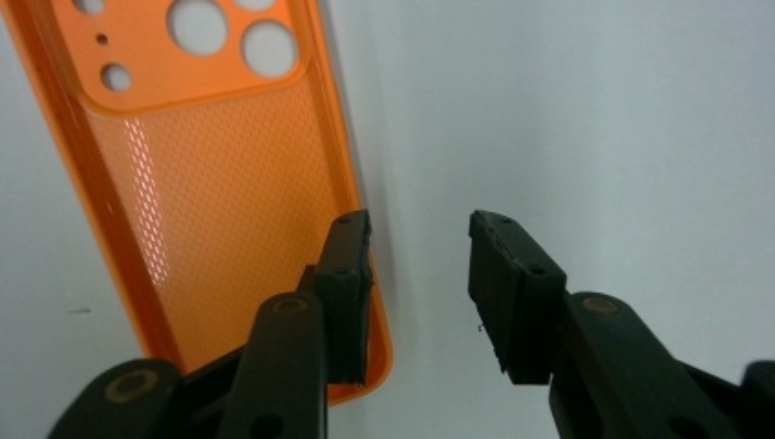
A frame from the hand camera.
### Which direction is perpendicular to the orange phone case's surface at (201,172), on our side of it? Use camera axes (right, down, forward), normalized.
(0.23, 0.19, -0.96)

